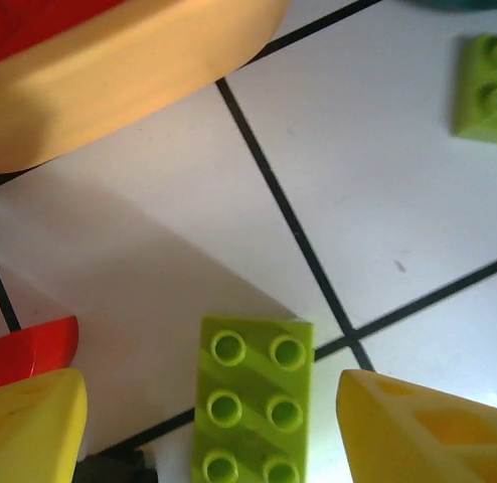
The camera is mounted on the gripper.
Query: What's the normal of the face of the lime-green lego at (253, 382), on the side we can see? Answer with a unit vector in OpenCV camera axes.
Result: [0.06, -0.09, -0.99]
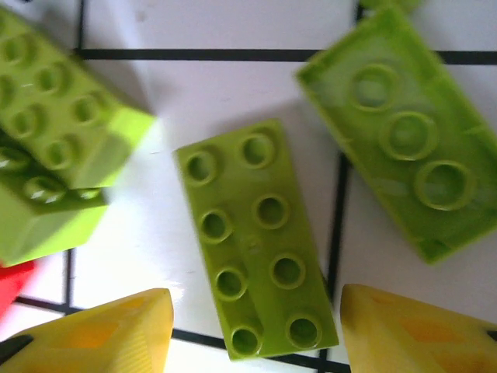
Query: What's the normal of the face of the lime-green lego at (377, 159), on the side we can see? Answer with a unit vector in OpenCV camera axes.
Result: [-0.21, 0.05, -0.98]
